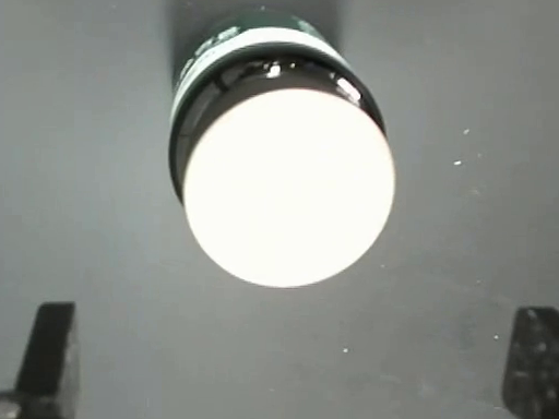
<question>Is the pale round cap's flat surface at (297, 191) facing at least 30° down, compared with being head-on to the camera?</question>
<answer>no</answer>
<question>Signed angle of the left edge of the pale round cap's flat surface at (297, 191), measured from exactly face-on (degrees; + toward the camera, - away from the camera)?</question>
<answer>3</answer>
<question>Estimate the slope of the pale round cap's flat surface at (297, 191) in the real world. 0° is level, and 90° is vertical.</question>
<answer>5°</answer>
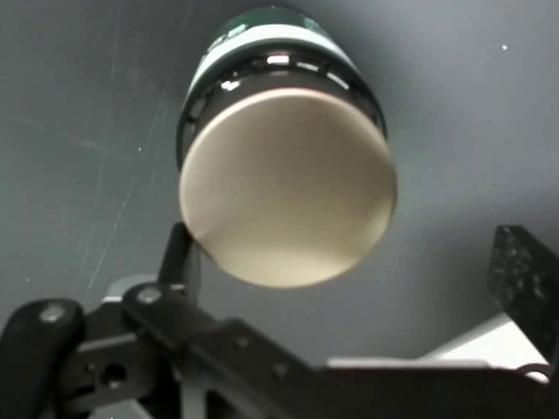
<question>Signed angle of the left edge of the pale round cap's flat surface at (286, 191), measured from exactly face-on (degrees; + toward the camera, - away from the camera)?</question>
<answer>3</answer>
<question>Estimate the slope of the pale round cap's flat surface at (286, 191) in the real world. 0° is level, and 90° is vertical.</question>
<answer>4°</answer>
